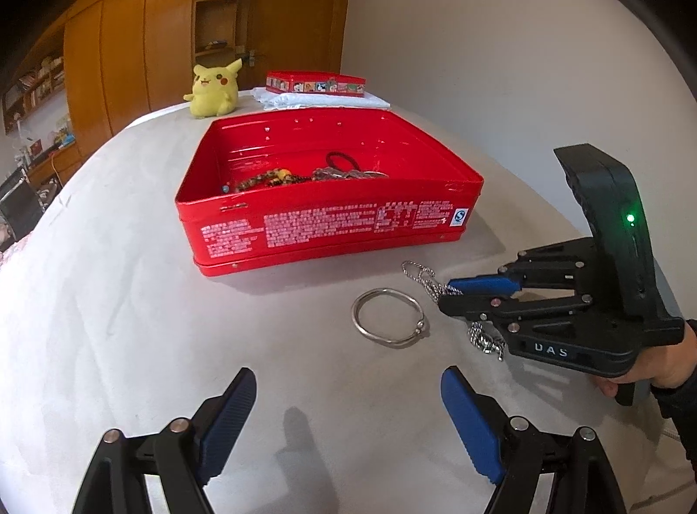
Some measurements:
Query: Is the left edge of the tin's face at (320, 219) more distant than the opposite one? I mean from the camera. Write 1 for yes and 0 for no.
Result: 0
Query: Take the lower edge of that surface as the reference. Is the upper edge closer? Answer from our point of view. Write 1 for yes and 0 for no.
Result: 1
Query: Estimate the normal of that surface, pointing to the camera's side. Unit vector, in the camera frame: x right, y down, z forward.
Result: (0.30, 0.66, -0.69)
